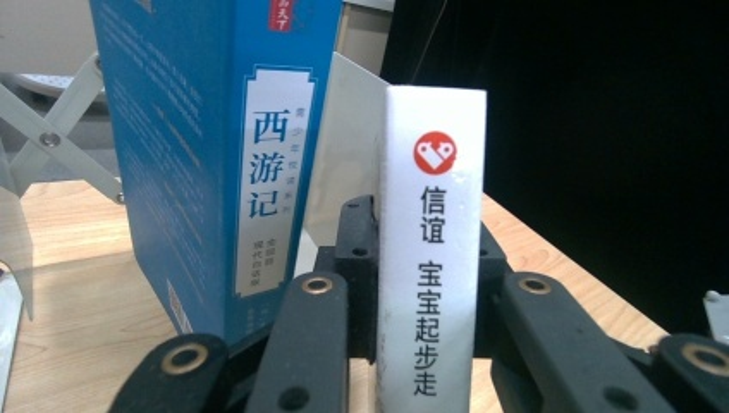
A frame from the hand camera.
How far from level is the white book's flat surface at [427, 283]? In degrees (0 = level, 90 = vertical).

69°

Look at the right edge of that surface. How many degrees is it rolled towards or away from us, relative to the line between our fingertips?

2° towards

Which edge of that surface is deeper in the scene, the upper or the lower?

Lower

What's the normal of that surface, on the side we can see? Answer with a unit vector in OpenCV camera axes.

[-0.03, 0.20, -0.98]

